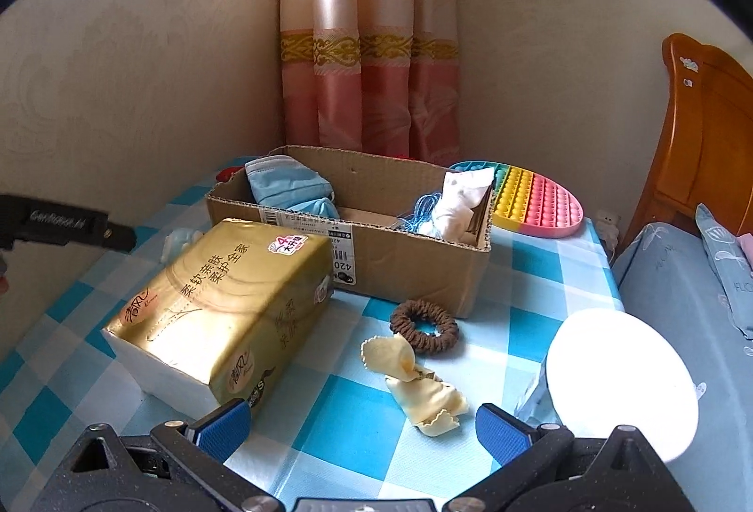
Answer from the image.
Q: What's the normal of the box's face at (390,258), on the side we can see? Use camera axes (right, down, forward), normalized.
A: [-0.31, 0.55, -0.77]
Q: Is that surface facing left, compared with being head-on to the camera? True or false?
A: true
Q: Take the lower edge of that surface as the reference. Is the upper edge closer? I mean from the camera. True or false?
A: true
